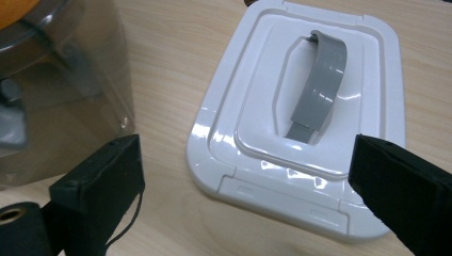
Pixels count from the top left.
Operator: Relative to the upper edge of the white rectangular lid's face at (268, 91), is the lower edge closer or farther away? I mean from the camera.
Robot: Closer.
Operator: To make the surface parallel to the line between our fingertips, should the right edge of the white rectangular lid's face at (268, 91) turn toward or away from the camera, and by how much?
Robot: Turn it toward the camera by 2°.
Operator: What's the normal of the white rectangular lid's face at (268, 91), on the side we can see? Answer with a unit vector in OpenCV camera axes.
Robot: [0.05, -0.50, -0.87]
